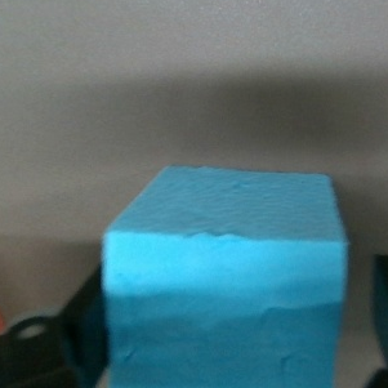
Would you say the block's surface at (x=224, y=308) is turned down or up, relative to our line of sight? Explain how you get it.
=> Normal (right, down, forward): (-0.19, 0.31, -0.93)
Result: down
